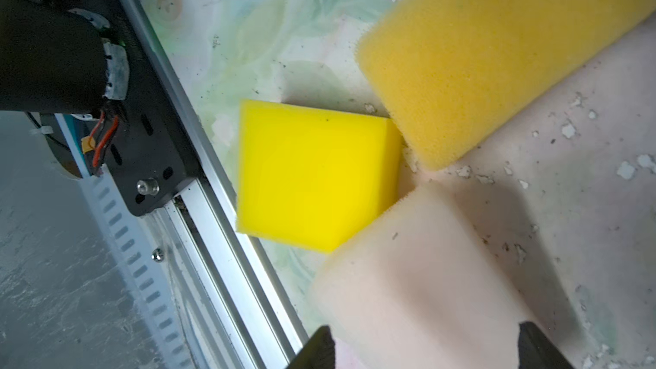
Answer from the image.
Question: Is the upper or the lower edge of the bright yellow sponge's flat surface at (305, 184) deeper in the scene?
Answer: lower

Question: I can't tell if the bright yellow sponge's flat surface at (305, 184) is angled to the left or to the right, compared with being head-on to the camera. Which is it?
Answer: left

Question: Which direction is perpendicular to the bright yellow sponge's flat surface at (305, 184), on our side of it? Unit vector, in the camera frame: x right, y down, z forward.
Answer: x=-0.51, y=0.15, z=-0.85

